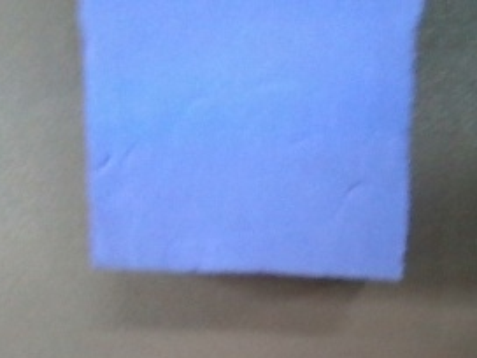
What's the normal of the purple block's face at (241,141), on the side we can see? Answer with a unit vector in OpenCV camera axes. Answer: (-0.08, -0.08, -0.99)
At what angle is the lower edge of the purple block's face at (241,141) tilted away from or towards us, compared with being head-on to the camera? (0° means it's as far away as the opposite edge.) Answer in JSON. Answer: {"direction": "towards", "degrees": 7}
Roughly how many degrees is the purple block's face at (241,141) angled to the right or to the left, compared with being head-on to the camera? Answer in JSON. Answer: {"direction": "left", "degrees": 4}
